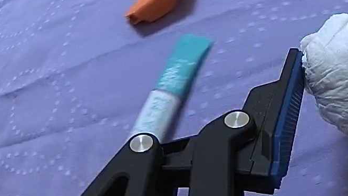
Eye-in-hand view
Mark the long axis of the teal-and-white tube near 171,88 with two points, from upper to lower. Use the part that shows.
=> 200,32 and 144,144
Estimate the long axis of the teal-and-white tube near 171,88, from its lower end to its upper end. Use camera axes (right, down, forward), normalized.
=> (0.43, -0.81, 0.41)
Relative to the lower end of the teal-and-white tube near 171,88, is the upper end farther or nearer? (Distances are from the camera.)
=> Farther
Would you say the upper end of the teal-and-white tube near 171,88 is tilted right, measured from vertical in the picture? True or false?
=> True
